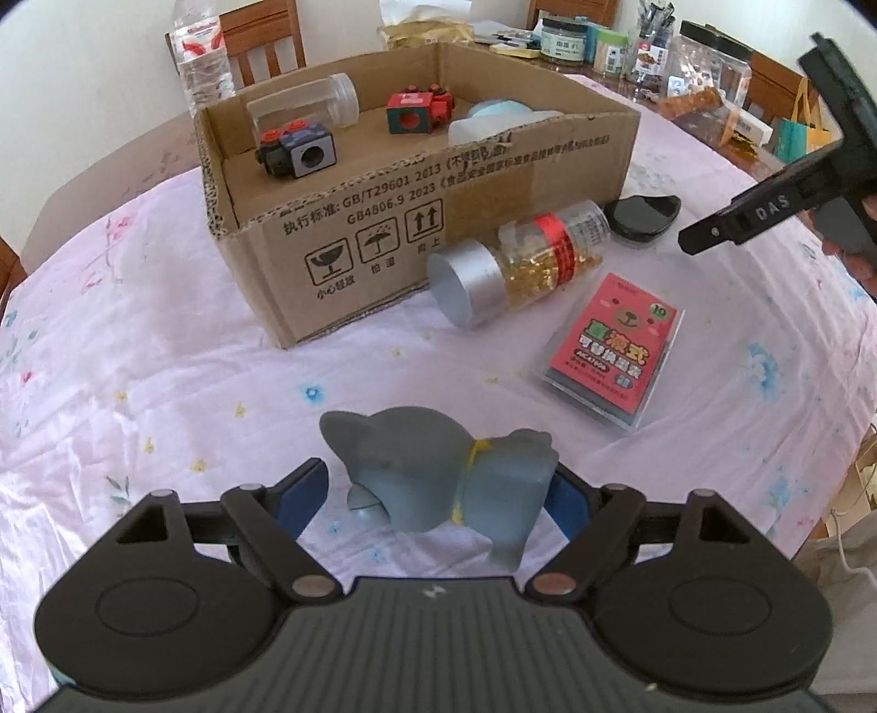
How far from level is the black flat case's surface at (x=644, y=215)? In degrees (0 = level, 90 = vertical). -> 4 degrees.
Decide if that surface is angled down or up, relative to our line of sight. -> Up.
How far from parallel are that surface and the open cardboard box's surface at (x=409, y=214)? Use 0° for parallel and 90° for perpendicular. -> 85 degrees.
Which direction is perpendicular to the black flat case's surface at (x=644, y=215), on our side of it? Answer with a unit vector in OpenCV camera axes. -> (0.01, -0.51, -0.86)
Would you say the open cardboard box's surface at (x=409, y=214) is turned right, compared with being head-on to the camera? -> Yes.
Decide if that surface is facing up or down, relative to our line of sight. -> Down.
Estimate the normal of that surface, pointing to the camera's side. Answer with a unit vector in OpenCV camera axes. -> (0.53, 0.69, -0.49)
